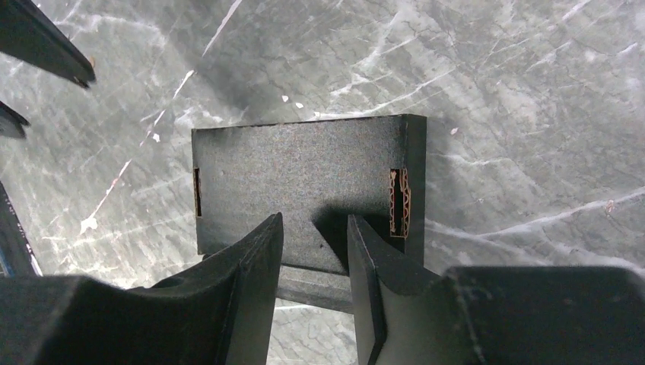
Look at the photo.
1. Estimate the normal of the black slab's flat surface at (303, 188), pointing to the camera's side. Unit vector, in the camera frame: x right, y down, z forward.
(-0.49, 0.06, -0.87)
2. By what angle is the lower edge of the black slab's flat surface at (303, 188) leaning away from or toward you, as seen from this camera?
5° away from me
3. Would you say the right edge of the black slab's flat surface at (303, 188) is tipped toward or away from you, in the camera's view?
toward me
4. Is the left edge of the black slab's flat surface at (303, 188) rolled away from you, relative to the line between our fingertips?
yep
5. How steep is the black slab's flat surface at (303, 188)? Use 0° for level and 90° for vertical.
3°
